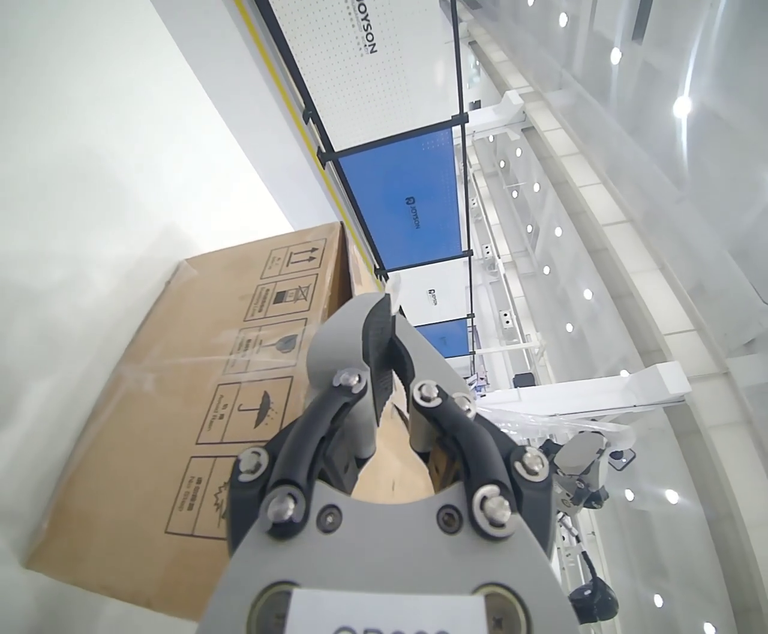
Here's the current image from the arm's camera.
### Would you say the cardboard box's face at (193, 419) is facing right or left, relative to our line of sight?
Left.

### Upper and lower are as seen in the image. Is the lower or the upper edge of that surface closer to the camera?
The lower edge.

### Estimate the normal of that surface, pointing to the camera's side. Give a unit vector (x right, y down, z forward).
[-0.27, -0.57, -0.77]

